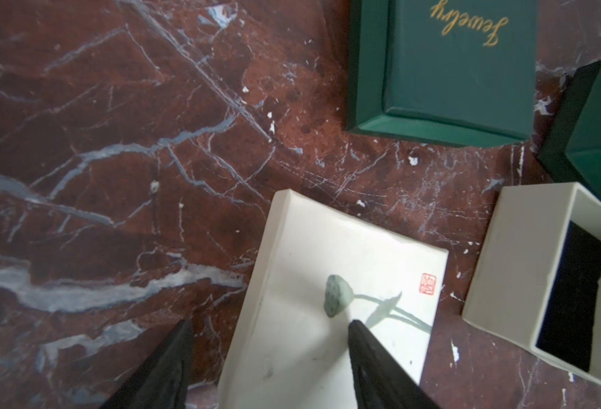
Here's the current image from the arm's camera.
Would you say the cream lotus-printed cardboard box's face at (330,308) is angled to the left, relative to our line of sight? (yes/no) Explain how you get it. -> Normal (right, down, forward): x=0.37, y=-0.01, z=-0.93
Result: No
